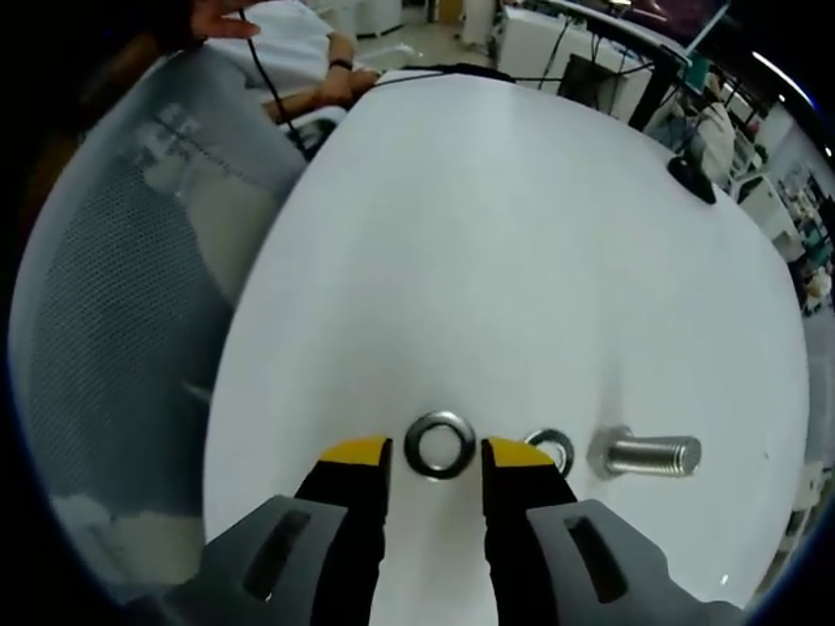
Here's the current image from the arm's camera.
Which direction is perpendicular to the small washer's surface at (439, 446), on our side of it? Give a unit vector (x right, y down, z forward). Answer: [-0.01, -0.34, -0.94]
